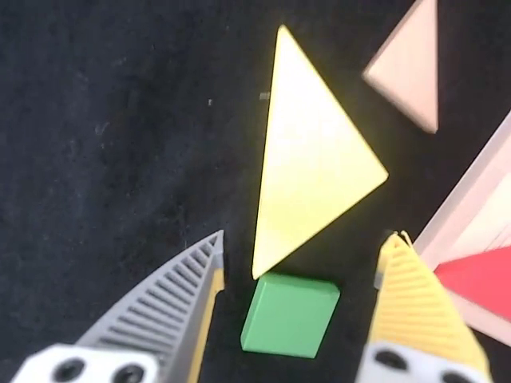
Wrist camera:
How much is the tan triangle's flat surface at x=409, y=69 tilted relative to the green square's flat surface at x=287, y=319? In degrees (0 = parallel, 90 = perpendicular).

2°

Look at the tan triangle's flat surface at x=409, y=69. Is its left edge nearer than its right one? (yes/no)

yes

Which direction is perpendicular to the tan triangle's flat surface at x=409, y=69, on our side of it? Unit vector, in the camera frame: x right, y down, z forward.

(0.08, 0.34, -0.94)

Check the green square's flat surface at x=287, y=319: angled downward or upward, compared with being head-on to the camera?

downward

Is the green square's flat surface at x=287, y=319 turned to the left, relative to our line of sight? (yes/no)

no

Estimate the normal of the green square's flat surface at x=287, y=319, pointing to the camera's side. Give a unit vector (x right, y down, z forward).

(0.09, 0.31, -0.95)

